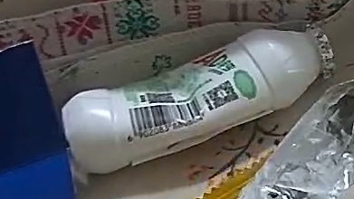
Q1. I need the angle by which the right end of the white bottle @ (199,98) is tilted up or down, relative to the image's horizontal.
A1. 21° up

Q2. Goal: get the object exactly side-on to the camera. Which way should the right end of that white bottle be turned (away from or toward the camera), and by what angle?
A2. Turn it 4° toward the camera

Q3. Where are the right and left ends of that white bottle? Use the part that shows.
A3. (330,49) and (70,151)

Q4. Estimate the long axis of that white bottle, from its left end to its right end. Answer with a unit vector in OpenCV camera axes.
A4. x=0.93, y=-0.37, z=0.03

